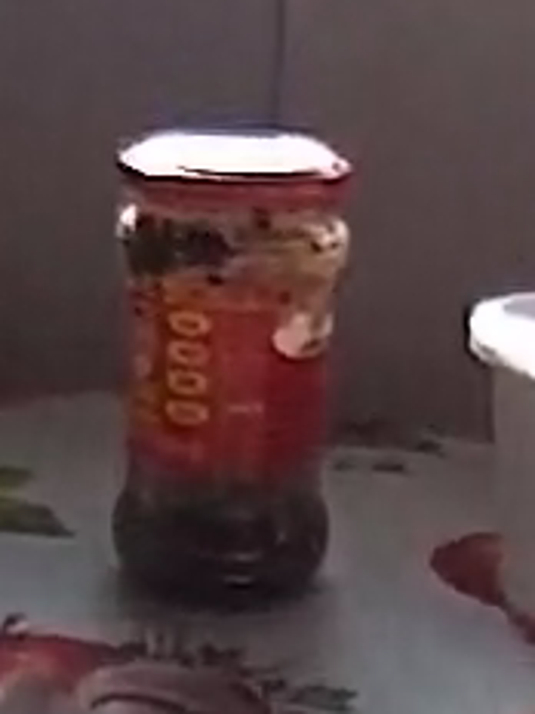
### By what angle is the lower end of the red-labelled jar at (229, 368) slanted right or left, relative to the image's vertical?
4 deg left.

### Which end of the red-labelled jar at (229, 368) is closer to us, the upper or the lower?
The upper end.

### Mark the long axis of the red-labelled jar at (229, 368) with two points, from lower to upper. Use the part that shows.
(211, 606) and (245, 130)

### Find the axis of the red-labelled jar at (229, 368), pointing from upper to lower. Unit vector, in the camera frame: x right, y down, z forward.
x=-0.08, y=0.96, z=0.28

